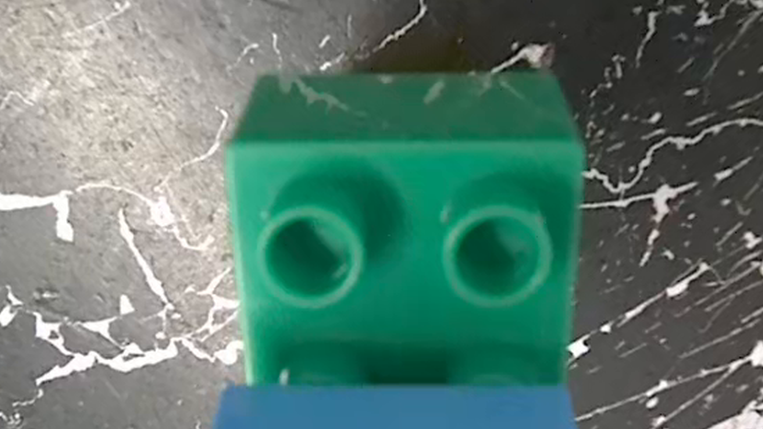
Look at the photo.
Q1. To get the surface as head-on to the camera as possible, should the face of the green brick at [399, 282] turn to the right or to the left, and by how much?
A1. turn it 2° to the left

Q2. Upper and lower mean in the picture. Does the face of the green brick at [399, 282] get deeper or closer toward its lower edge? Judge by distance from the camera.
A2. deeper

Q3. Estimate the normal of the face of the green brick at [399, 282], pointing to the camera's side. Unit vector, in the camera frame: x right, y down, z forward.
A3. x=0.01, y=0.40, z=-0.92

